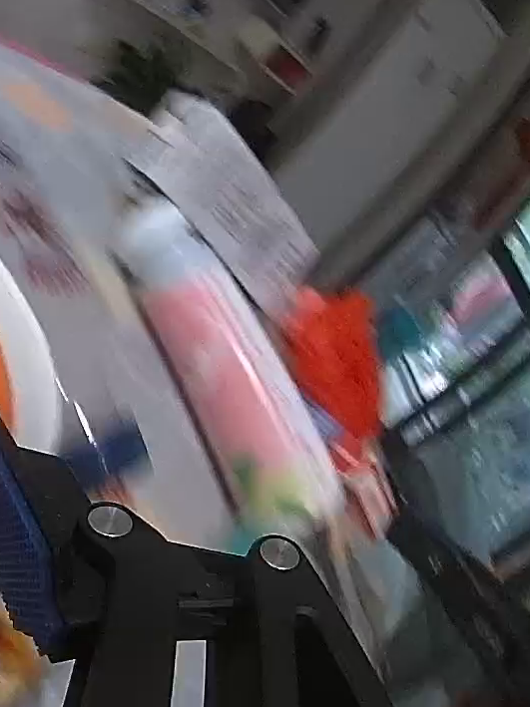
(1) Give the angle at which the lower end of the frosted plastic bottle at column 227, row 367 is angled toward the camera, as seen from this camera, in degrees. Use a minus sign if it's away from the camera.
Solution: 7
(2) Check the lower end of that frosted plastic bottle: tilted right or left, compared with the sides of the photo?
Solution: right
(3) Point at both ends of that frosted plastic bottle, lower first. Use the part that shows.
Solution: column 300, row 534 and column 135, row 209
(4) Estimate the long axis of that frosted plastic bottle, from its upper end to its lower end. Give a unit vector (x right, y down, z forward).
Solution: [0.52, 0.85, -0.10]
